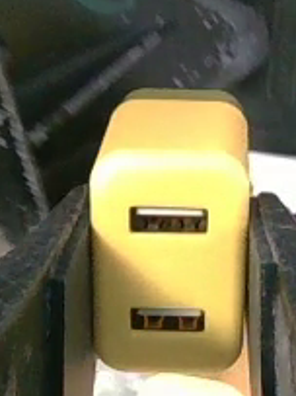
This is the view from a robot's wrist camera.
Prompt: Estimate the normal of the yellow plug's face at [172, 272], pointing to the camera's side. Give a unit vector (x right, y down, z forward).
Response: (-0.10, 0.32, -0.94)

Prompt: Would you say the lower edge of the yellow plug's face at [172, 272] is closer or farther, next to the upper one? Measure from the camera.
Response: farther

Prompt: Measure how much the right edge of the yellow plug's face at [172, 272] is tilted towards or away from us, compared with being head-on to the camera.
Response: towards by 4 deg

